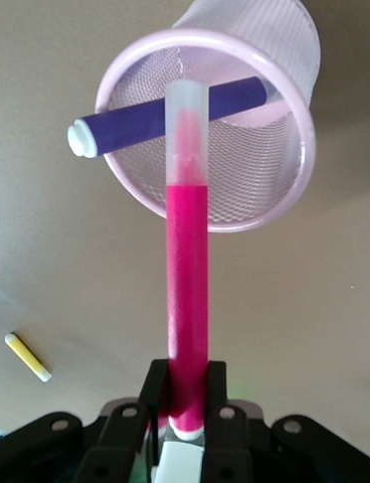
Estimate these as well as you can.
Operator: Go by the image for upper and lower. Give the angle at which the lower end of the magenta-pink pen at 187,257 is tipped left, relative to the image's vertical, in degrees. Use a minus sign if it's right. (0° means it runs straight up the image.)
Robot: -1
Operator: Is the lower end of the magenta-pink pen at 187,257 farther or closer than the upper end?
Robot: Farther.
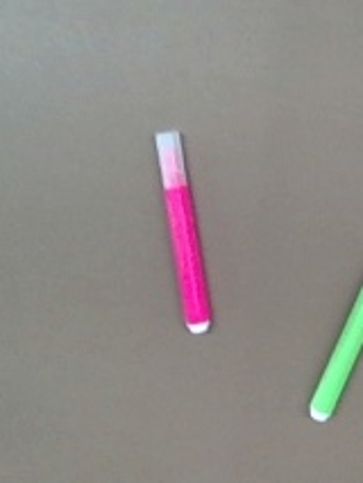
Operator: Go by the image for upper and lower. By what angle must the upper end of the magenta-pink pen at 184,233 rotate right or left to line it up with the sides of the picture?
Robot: Turn it right by 10°.
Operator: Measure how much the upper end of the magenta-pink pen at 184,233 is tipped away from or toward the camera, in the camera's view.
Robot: Toward the camera by 2°.
